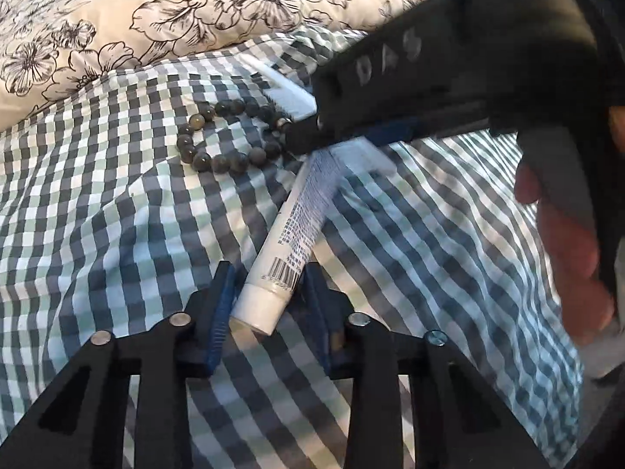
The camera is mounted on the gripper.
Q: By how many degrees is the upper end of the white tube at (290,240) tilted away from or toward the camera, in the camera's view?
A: Away by 34°.
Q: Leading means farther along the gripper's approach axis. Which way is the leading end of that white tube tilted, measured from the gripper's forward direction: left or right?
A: Right.
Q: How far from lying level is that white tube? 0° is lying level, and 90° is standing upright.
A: 1°.
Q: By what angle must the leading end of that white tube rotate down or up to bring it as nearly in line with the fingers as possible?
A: Turn it down by 37°.
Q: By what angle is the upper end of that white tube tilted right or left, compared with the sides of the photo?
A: Right by 25°.
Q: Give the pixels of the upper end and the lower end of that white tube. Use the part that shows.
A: (330,151) and (247,327)
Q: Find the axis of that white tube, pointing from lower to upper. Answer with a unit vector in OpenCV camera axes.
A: x=0.33, y=-0.78, z=0.53
